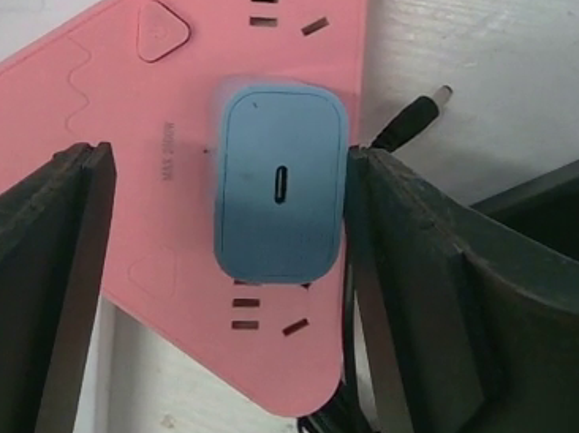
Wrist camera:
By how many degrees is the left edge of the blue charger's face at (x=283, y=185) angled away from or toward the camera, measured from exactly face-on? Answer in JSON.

{"direction": "toward", "degrees": 5}

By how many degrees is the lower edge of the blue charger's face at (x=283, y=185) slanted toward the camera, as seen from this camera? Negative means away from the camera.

-14

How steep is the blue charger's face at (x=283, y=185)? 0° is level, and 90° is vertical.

19 deg

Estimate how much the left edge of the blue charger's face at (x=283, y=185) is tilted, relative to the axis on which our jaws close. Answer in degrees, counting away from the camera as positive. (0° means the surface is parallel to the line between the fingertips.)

0

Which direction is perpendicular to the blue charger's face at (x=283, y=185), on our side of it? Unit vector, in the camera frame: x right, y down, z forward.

(0.08, 0.29, -0.95)

